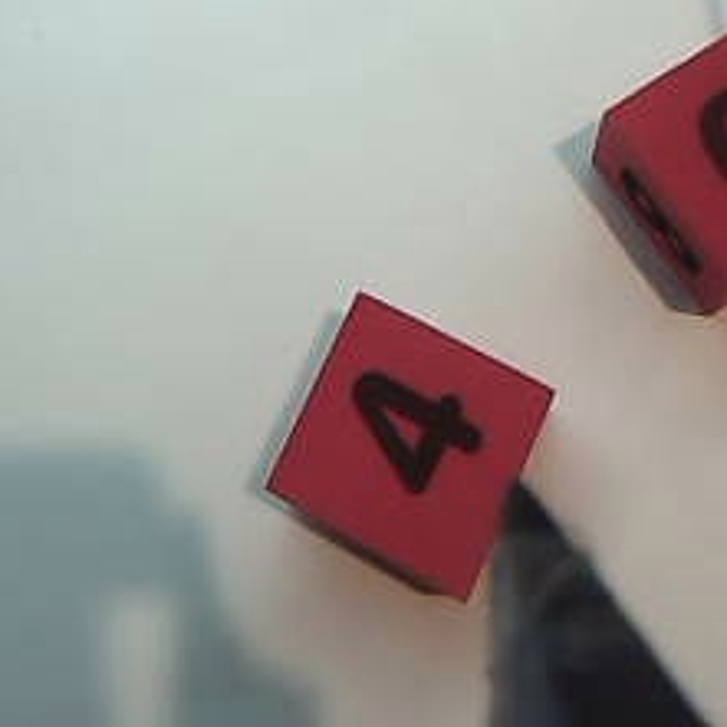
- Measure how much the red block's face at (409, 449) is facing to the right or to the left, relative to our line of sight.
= Left by 3 deg
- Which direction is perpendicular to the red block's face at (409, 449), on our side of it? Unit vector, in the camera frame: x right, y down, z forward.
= x=-0.08, y=-0.10, z=-0.99
